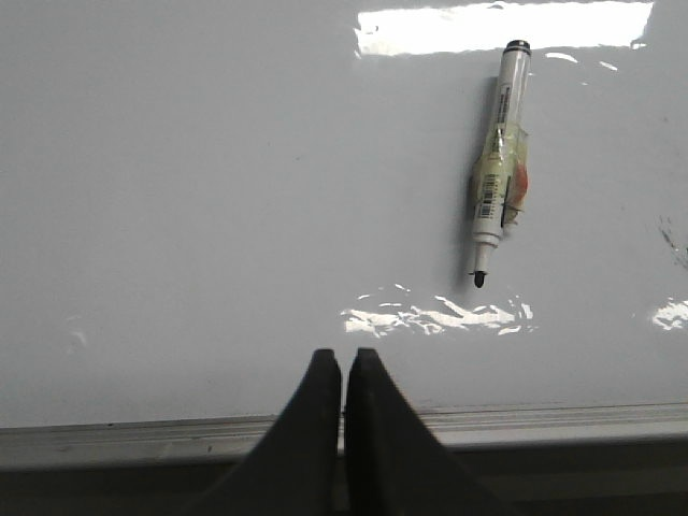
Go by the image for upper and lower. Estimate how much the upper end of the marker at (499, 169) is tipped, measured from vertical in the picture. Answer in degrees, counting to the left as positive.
-9

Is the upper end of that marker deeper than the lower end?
yes

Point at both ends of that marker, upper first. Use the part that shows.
(519, 40) and (481, 288)

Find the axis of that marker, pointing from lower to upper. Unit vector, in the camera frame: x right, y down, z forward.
[0.20, -0.96, 0.18]

